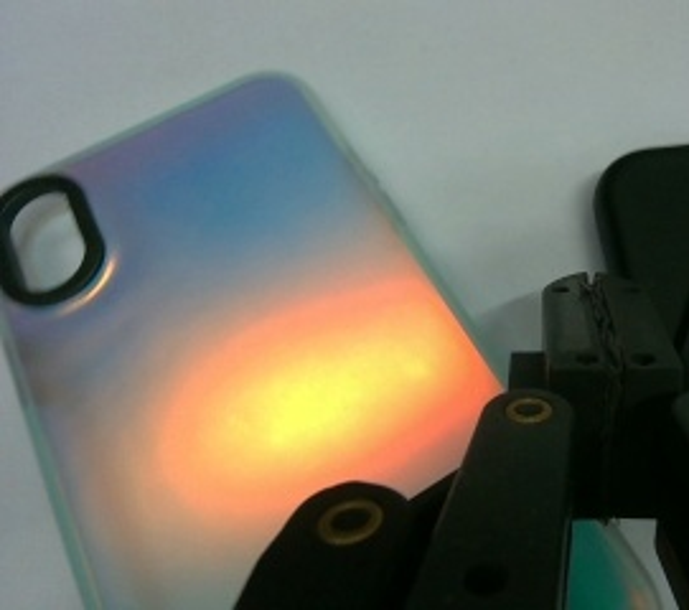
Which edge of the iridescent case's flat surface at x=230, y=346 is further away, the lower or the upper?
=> Upper.
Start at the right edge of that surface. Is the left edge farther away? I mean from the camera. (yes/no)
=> Yes.
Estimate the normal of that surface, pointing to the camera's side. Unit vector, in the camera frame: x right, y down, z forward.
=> [-0.30, -0.39, -0.87]
